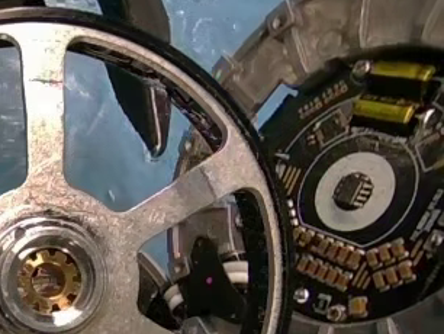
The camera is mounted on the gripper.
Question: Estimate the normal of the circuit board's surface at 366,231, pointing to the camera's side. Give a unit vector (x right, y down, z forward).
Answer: [-0.40, -0.16, -0.90]

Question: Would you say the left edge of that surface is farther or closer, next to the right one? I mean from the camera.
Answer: farther

